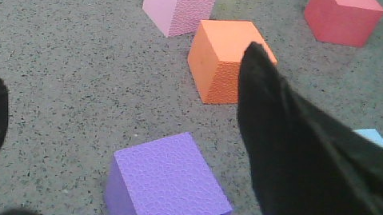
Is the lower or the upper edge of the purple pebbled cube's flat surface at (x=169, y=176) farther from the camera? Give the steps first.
Normal (right, down, forward): x=0.24, y=-0.63, z=-0.73
Result: The upper edge.
